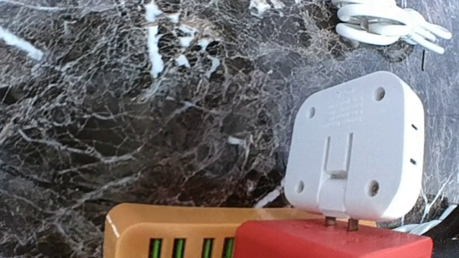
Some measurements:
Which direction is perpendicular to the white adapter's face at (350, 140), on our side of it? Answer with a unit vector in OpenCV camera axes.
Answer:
x=-0.86, y=-0.28, z=-0.43
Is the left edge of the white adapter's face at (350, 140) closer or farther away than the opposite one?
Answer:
farther away
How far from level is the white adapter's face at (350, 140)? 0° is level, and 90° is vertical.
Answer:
87°
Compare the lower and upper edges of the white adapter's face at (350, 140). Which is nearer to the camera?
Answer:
lower
